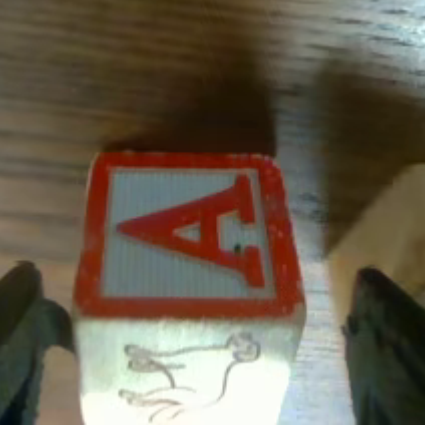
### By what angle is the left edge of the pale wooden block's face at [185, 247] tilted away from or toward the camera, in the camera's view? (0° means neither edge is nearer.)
4° toward the camera

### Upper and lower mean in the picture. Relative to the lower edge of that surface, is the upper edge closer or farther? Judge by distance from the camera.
Farther

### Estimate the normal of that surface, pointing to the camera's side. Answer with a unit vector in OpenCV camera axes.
x=0.09, y=-0.58, z=-0.81

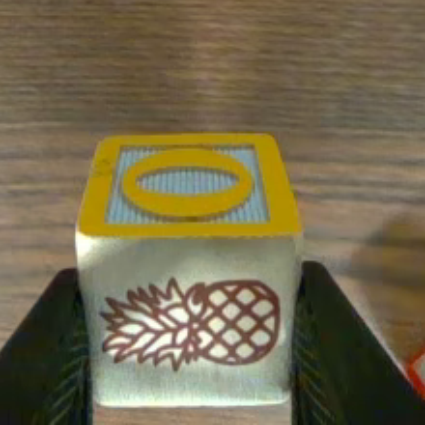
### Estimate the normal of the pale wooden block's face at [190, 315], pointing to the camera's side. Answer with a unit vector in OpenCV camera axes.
x=0.02, y=0.51, z=-0.86

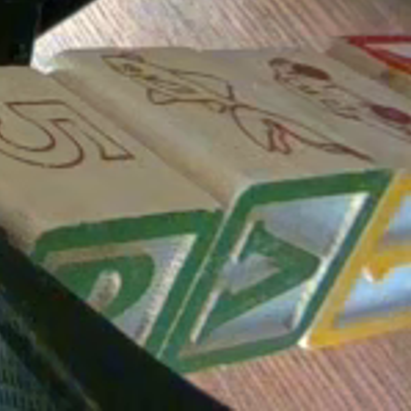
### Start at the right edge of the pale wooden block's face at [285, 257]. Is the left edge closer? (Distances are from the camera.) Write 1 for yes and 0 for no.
1

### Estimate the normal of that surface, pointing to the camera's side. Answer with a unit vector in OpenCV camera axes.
x=0.71, y=0.53, z=-0.46

